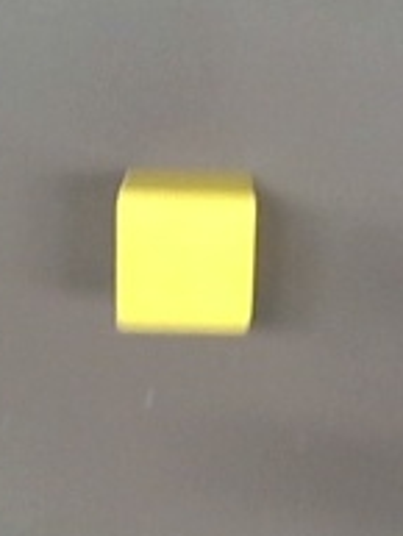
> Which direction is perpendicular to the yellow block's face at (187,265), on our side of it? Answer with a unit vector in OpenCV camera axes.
[0.00, 0.25, -0.97]
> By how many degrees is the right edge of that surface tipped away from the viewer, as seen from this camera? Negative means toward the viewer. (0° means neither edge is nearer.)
-1
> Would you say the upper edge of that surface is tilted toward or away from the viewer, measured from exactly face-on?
toward the viewer
